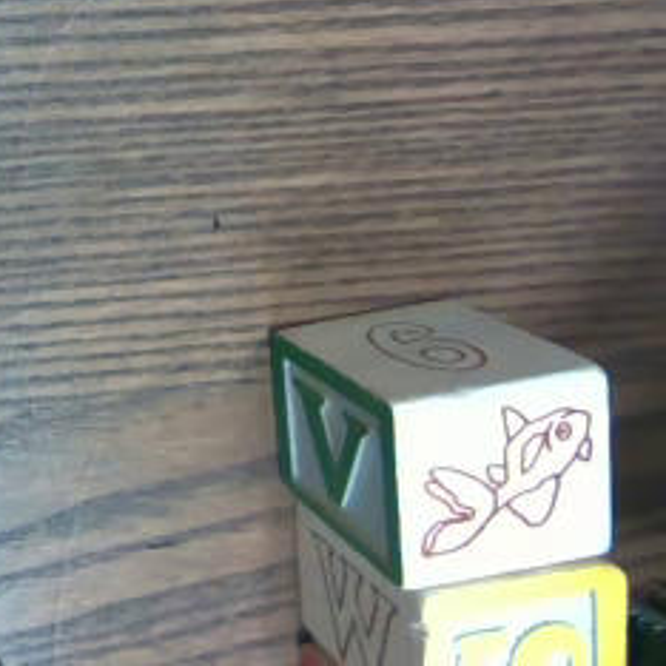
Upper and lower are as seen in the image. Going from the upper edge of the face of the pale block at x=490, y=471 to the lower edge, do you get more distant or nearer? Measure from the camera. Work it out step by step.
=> Normal (right, down, forward): x=0.53, y=0.33, z=-0.78
Result: more distant
